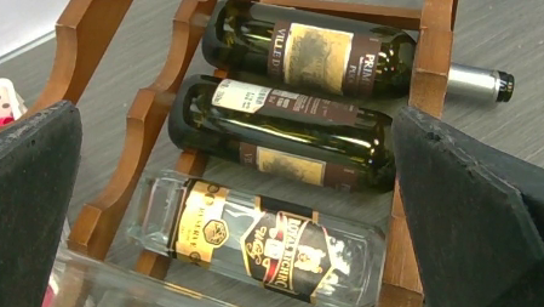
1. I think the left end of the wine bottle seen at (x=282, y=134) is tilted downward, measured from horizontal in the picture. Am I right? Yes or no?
no
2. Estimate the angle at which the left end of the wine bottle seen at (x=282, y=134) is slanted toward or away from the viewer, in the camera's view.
away by 8 deg
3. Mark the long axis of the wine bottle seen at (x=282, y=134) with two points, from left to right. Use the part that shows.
(x=171, y=105) and (x=397, y=164)
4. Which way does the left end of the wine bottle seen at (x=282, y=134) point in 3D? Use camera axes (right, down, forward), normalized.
x=-0.96, y=-0.25, z=0.14
